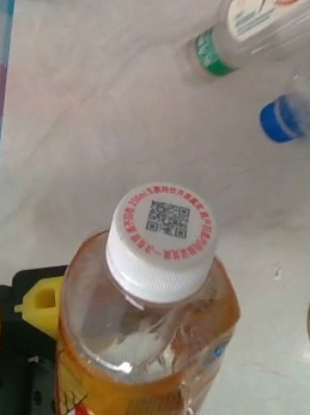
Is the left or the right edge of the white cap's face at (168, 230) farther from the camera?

Right

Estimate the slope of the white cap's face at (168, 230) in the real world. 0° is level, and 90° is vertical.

64°

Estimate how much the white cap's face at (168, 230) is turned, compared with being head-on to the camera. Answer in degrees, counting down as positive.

-33

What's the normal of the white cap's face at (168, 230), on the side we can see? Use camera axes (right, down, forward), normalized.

(0.11, -0.58, -0.80)

